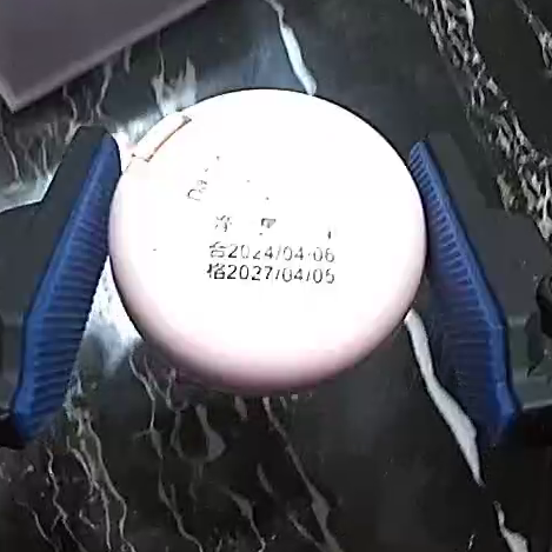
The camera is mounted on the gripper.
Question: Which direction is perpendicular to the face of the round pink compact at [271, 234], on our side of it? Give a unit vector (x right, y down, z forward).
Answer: (0.10, -0.25, -0.96)

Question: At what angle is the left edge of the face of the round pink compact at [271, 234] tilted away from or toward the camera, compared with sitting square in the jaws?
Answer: 3° toward.

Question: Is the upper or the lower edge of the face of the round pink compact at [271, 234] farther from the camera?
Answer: Upper.

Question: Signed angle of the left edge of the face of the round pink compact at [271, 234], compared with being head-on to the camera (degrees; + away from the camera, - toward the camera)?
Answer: -6

